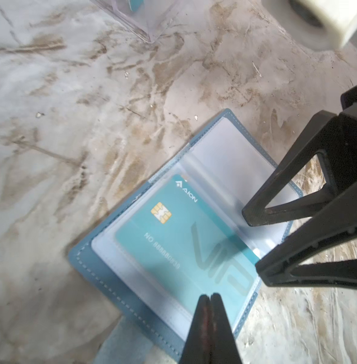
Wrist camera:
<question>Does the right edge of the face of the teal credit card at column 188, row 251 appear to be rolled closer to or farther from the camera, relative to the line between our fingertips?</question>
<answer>Farther</answer>
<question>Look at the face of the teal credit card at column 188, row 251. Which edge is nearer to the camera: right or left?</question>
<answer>Left</answer>
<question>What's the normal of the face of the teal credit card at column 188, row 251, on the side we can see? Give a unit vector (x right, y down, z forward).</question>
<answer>(0.27, -0.34, -0.90)</answer>
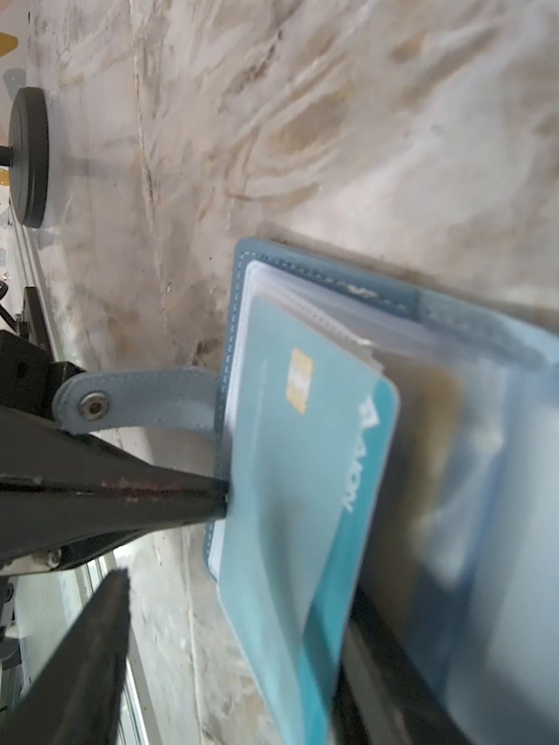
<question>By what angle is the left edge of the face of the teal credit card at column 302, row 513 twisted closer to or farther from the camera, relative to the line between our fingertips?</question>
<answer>Farther by 68°</answer>
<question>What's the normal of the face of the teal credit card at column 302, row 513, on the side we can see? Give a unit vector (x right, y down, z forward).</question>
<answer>(-0.88, 0.04, -0.48)</answer>
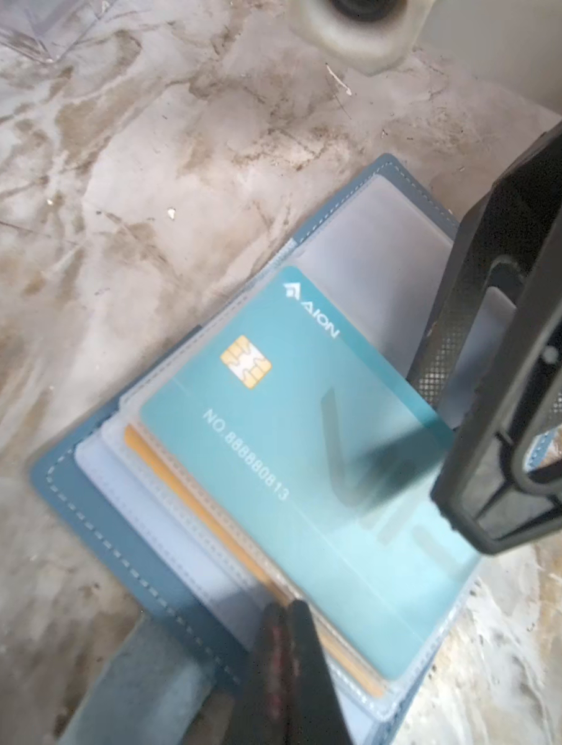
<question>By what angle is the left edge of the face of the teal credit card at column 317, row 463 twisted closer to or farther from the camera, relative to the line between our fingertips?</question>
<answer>Closer by 10°</answer>
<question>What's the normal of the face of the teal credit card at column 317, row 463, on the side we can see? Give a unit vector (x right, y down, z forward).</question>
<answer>(0.17, -0.26, -0.95)</answer>
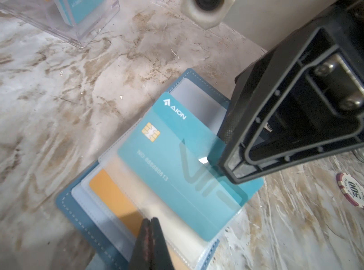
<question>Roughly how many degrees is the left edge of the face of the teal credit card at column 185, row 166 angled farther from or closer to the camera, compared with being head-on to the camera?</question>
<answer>Closer by 5°</answer>
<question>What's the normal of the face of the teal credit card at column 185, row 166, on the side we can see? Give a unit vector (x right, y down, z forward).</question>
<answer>(0.07, -0.12, -0.99)</answer>
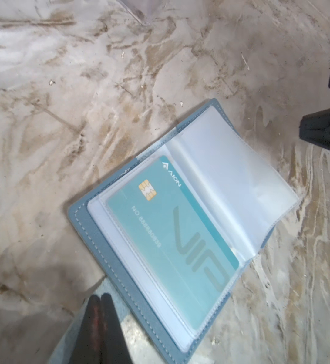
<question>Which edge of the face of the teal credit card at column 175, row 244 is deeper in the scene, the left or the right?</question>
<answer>Right</answer>
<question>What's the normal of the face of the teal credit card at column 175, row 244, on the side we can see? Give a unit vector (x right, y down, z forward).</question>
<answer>(0.56, -0.27, -0.78)</answer>
